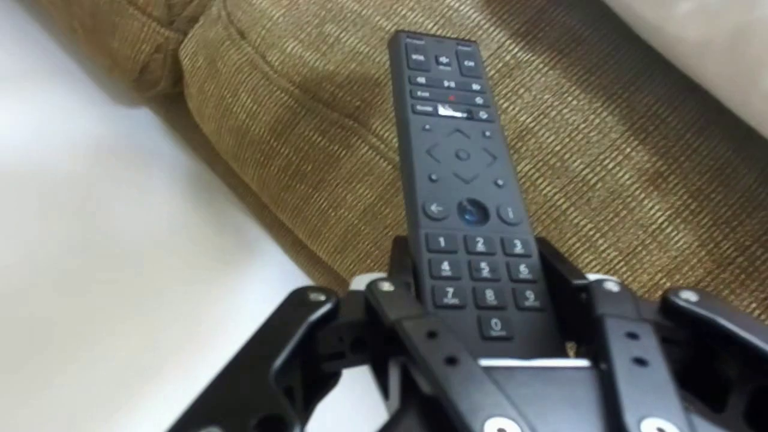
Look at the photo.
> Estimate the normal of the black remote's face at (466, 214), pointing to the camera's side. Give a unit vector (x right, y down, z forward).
x=0.17, y=-0.57, z=-0.80
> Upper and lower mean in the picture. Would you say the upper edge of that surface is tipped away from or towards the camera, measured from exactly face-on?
away
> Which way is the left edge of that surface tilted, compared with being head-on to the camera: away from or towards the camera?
towards
